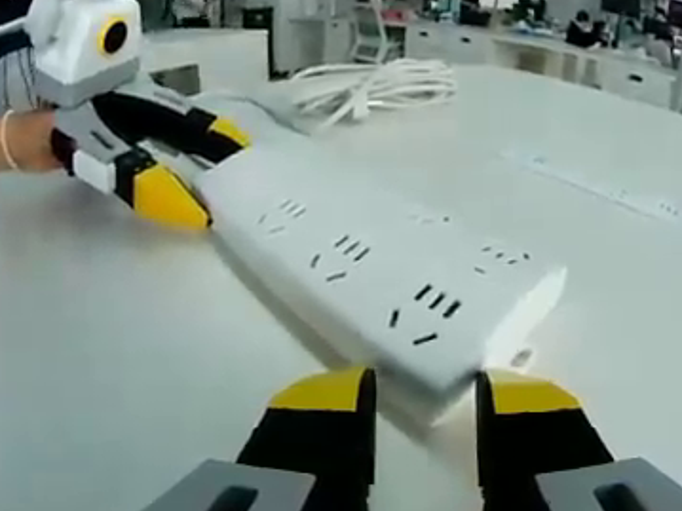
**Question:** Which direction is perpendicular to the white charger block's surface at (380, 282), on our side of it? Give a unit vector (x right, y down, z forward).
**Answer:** x=-0.24, y=-0.69, z=-0.68

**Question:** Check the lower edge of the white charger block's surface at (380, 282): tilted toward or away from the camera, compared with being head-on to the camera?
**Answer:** toward the camera

